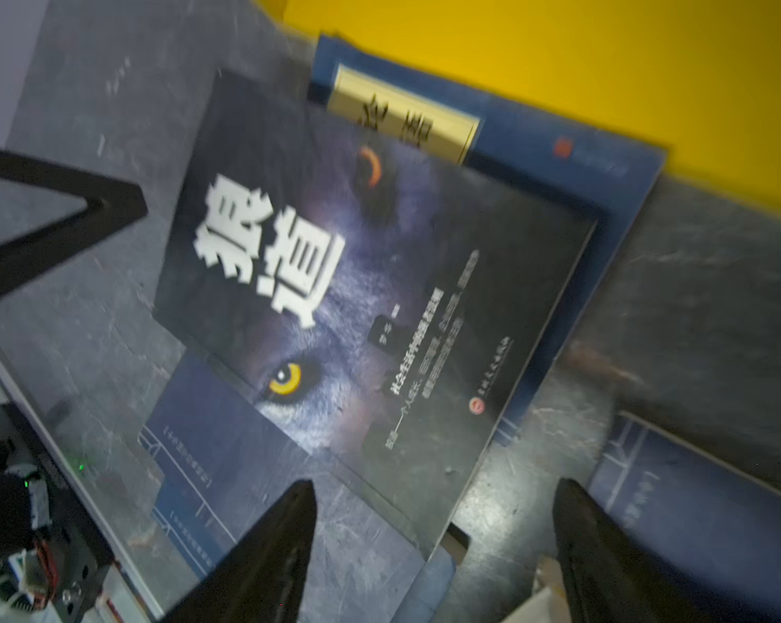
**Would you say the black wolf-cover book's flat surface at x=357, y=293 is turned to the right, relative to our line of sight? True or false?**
False

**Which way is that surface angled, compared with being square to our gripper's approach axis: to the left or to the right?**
Left

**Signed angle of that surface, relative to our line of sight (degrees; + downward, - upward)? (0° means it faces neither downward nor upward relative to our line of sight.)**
-3

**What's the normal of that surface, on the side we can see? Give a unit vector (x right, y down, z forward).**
[-0.43, 0.00, -0.90]

